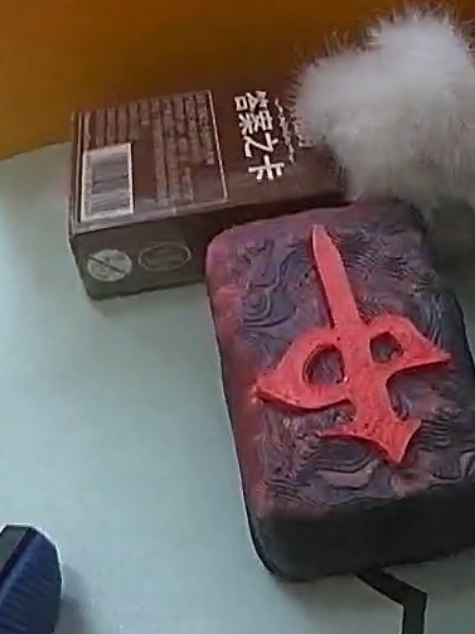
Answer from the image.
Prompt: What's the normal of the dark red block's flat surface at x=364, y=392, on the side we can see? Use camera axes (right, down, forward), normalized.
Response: (-0.12, -0.60, -0.79)

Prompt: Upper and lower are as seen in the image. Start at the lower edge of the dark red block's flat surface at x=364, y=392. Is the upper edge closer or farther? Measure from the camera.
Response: Farther.

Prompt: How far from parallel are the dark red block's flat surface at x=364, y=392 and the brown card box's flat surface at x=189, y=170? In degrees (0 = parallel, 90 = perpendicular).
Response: 1°.

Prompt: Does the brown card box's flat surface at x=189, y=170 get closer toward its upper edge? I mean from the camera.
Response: No.

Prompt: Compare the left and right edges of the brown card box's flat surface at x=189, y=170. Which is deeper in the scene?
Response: Left.

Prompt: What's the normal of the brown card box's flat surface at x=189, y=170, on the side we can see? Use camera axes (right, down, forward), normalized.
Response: (-0.10, -0.59, -0.80)

